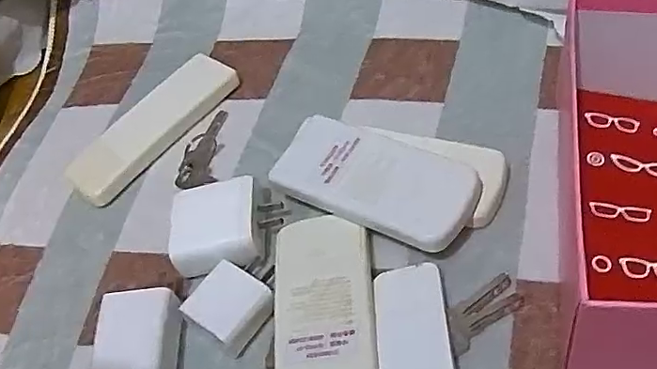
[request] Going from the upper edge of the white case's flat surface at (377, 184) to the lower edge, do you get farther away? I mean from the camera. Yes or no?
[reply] No.
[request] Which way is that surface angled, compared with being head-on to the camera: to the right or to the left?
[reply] Left.
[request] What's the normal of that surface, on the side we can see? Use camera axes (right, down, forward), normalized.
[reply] [-0.27, -0.55, -0.79]
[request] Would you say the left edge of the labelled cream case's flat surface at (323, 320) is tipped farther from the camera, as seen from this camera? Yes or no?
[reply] Yes.
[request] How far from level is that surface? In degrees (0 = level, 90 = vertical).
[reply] 1 deg.
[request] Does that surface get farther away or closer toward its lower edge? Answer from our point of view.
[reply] Closer.
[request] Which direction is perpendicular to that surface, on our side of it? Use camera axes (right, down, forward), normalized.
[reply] [-0.21, -0.62, -0.76]
